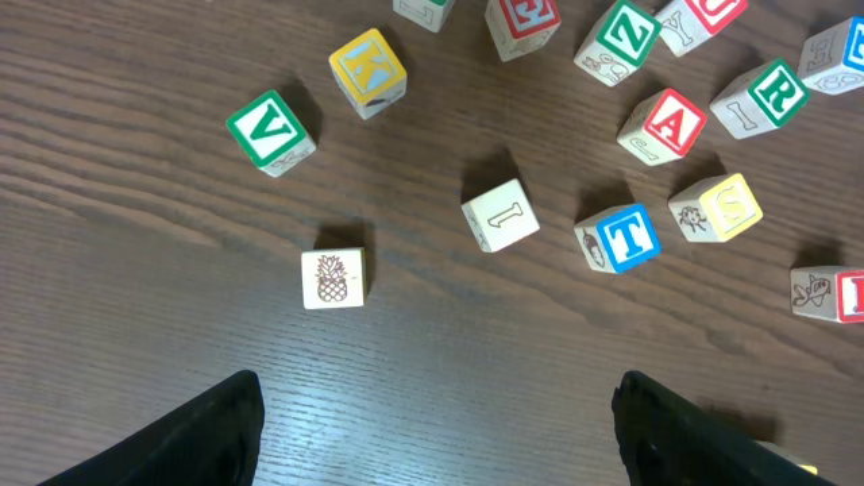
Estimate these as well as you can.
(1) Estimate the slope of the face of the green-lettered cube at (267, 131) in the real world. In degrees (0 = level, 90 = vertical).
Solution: 1 deg
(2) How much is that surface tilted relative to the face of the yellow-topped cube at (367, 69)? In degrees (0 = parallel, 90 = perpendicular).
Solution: 2 deg
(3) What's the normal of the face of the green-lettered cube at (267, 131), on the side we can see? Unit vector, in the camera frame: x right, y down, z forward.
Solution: [0.09, -0.01, -1.00]
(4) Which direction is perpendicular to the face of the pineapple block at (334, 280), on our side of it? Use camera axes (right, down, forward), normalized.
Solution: [0.09, 0.02, -1.00]
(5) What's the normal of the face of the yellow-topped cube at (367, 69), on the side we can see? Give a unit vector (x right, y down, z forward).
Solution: [0.11, 0.02, -0.99]
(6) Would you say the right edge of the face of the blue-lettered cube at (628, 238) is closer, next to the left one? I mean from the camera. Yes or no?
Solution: no
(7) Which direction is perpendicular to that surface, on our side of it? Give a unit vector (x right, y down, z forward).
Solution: [0.08, 0.00, -1.00]
